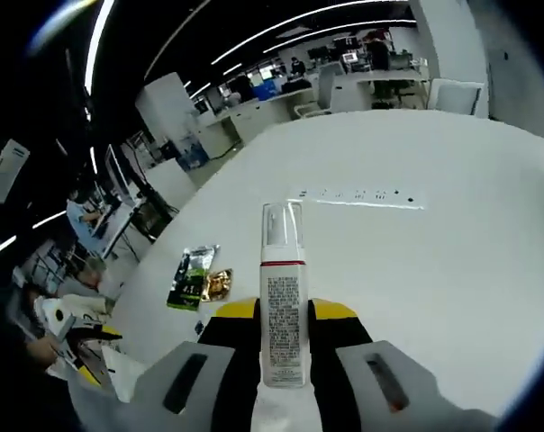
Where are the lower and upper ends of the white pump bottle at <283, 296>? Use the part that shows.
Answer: <285, 388> and <282, 202>
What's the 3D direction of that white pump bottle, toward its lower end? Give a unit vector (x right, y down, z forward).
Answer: x=-0.01, y=0.94, z=-0.35
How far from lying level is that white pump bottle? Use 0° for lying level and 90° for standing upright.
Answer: 26 deg
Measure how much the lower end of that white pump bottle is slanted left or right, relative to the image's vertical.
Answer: right by 1 deg
